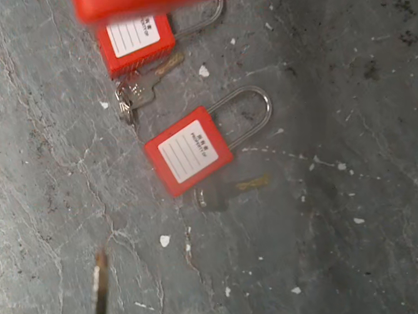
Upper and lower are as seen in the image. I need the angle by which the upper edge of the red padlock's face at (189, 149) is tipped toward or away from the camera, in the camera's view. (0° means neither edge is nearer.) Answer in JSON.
{"direction": "away", "degrees": 6}

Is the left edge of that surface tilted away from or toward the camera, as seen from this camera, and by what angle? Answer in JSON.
{"direction": "toward", "degrees": 13}

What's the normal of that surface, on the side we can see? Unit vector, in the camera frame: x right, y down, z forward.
[0.26, -0.08, -0.96]

